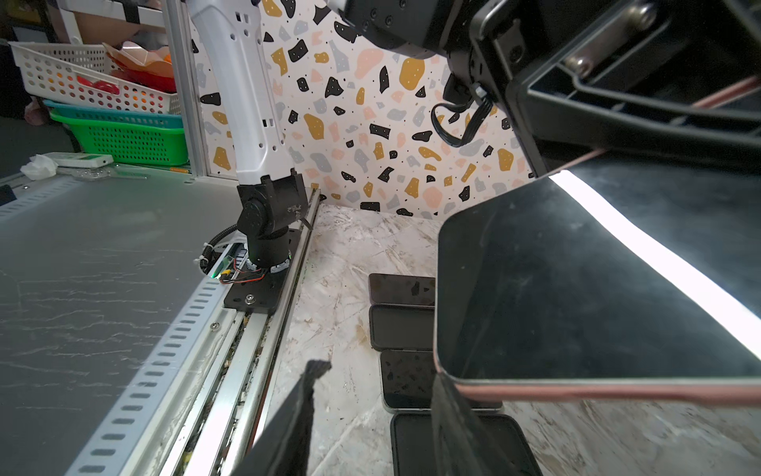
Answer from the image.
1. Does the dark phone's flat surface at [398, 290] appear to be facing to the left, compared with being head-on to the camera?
no
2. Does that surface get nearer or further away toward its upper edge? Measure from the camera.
further away
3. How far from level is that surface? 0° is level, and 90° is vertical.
1°
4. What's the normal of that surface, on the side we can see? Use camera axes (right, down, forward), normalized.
x=0.17, y=-0.83, z=-0.52
